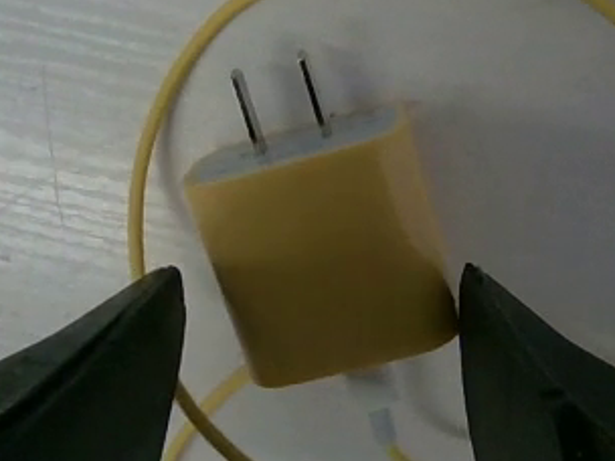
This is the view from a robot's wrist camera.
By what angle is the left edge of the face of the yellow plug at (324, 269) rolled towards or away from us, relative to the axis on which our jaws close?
1° away
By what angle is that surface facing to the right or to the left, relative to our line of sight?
3° left
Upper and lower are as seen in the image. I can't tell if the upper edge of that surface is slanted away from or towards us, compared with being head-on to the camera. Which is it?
towards
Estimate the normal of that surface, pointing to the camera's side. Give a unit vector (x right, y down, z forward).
(-0.08, 0.36, -0.93)
